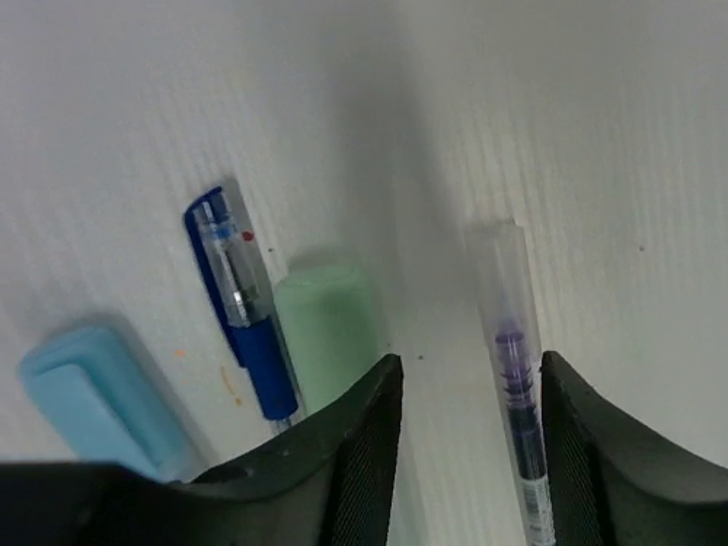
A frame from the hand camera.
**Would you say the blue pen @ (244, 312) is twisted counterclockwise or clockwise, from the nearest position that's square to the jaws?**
counterclockwise

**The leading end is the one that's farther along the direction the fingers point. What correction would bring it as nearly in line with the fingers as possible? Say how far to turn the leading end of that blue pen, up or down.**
turn it 57 degrees down

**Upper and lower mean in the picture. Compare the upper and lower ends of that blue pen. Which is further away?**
lower

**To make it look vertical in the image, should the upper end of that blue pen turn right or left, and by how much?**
turn it 21 degrees right

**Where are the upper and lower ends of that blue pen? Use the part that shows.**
(199, 191) and (288, 428)

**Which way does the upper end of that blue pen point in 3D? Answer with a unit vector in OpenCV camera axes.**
[-0.28, -0.94, -0.22]

